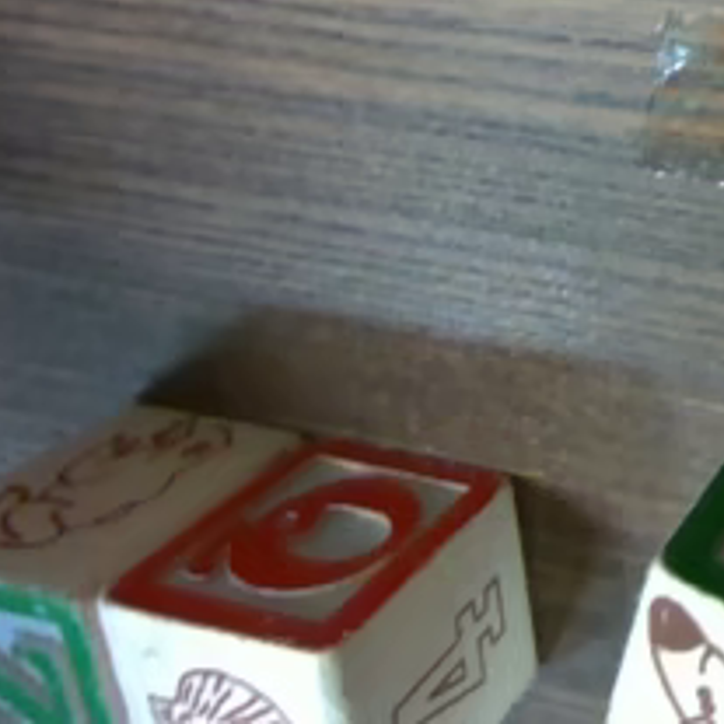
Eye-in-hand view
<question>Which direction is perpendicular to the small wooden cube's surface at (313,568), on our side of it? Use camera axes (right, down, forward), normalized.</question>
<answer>[-0.18, -0.86, -0.48]</answer>
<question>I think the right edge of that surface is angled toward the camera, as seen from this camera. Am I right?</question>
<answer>Yes.</answer>
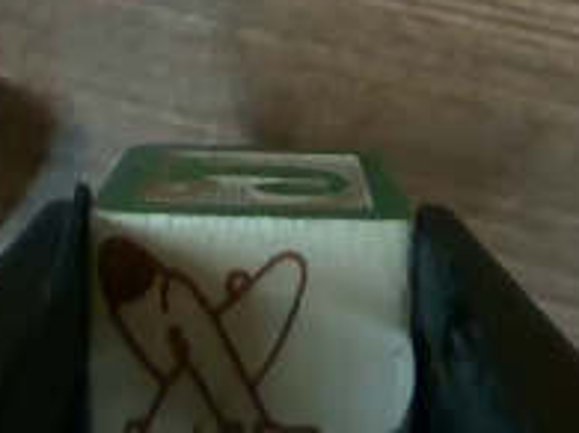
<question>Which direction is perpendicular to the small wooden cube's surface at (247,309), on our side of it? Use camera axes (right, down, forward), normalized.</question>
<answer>[0.04, 0.37, -0.93]</answer>
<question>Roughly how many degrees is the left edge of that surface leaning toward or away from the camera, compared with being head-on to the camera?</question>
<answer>0 degrees.</answer>
